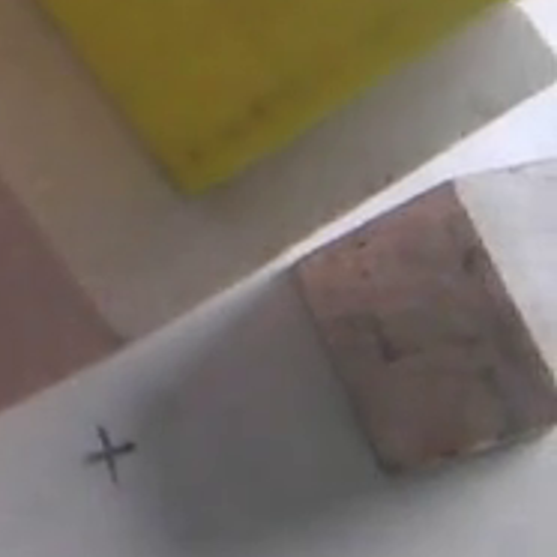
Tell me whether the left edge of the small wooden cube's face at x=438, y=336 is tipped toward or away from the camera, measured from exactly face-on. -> Away.
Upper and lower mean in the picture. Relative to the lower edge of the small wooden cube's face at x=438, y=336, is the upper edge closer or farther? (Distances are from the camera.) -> Closer.
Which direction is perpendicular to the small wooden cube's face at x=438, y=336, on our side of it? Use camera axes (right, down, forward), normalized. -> x=-0.71, y=0.19, z=-0.67
